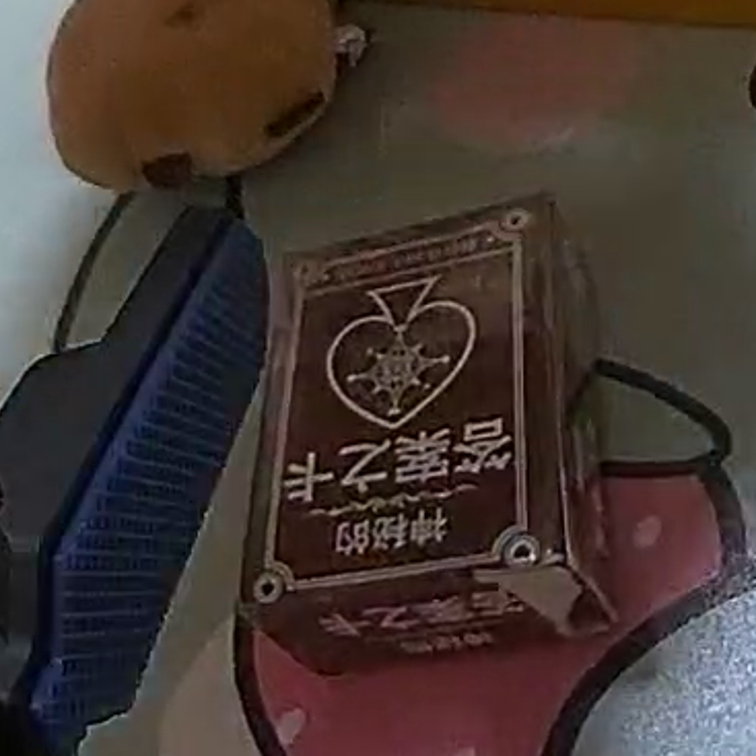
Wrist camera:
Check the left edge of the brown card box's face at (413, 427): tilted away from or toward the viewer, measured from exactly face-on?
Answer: away
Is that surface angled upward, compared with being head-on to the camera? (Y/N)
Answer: Y
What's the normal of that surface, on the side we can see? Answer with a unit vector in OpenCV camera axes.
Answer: x=-0.39, y=-0.53, z=-0.75
